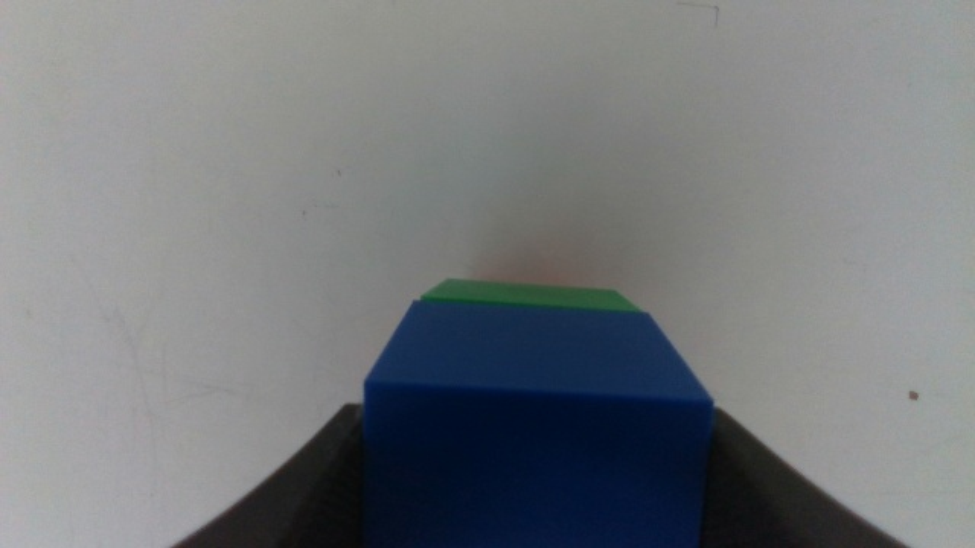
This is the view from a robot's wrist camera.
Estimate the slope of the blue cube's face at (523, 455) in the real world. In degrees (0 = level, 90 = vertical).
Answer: 4 degrees.
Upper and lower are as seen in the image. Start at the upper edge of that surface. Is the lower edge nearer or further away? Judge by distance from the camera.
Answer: Further away.
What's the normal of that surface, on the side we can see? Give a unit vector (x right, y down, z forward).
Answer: (0.03, 0.07, -1.00)
